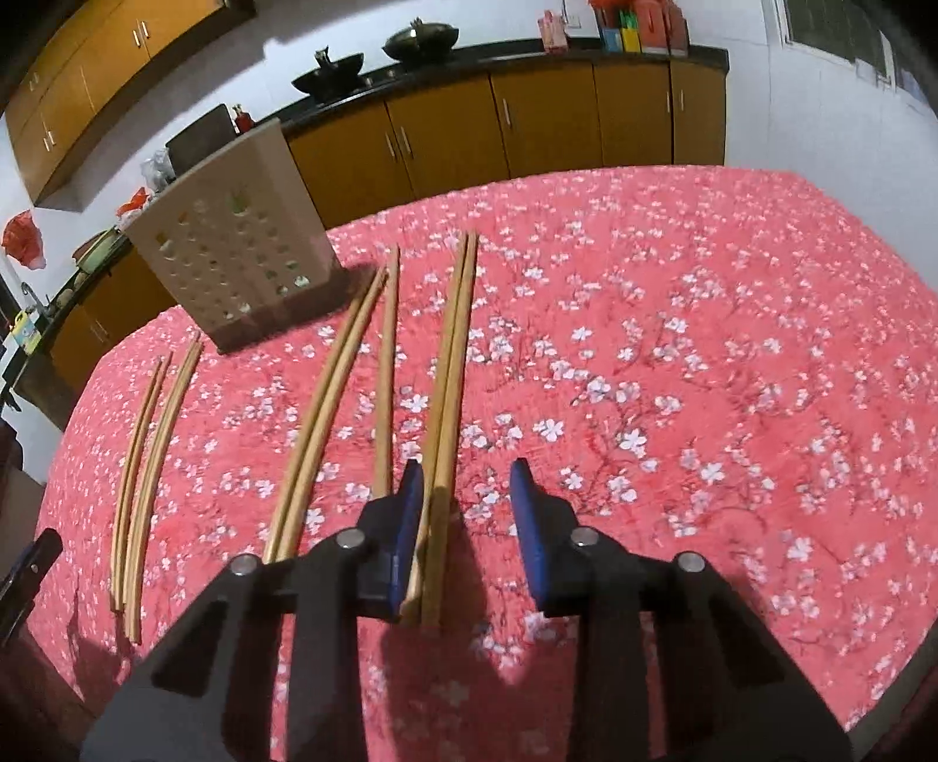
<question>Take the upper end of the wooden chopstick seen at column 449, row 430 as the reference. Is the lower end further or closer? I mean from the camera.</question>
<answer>closer</answer>
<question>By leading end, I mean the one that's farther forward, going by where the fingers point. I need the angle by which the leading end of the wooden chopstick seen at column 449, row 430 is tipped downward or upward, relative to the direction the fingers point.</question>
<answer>up by 37 degrees</answer>
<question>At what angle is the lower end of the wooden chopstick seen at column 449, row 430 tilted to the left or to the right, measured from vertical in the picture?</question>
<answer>left by 7 degrees</answer>
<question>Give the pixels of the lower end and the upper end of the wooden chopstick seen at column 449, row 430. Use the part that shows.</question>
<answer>column 428, row 627 and column 474, row 232</answer>
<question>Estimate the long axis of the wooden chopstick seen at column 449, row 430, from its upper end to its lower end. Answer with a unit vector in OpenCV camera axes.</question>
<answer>(-0.07, 0.78, -0.62)</answer>
